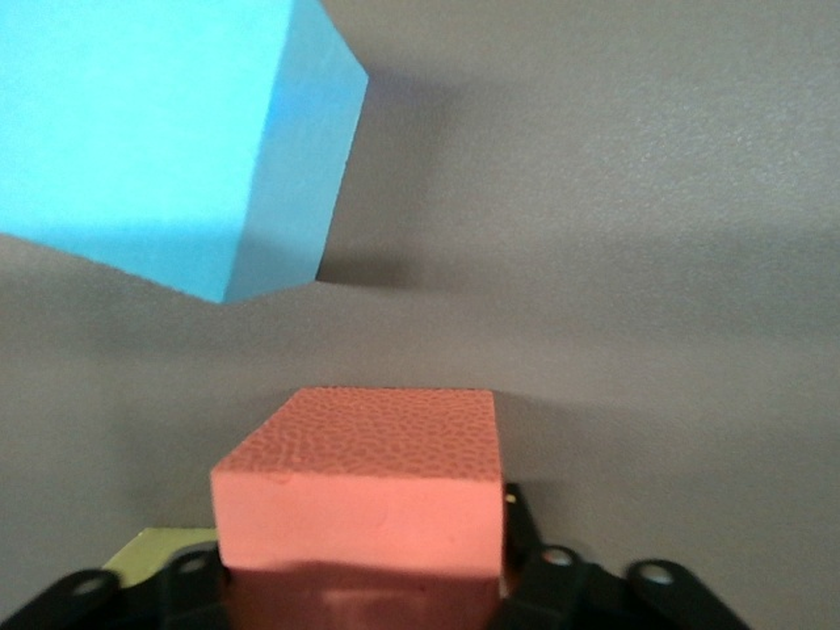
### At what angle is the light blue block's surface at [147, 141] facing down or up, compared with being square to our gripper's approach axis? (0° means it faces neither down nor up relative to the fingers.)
Down by 3 degrees

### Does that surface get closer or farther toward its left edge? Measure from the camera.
Farther

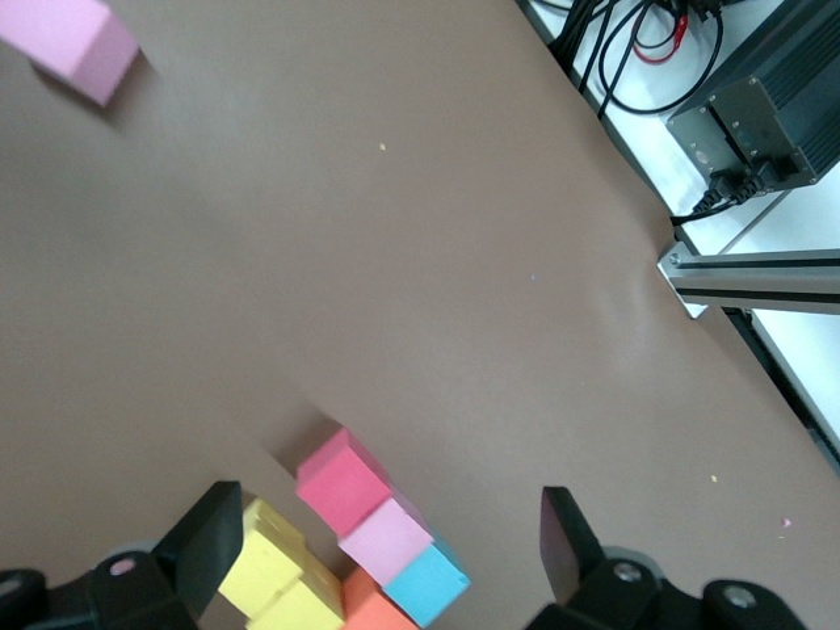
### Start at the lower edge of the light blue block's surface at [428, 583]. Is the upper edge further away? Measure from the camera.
No

